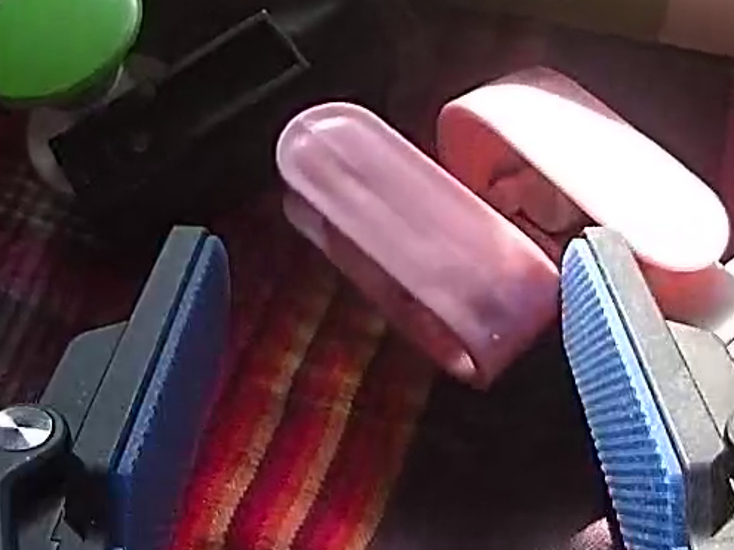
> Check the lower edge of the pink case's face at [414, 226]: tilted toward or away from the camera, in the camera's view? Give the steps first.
Normal (right, down, forward): (-0.14, -0.30, -0.94)
Result: Toward the camera
